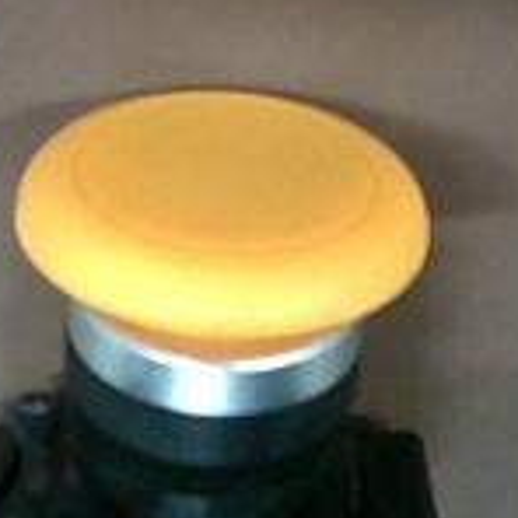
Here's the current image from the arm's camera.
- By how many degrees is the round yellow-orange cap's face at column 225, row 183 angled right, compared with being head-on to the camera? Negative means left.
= 2
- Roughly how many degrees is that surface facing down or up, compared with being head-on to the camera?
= 53 deg up.
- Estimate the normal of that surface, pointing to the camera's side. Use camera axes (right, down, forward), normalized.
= (0.04, -0.77, -0.64)
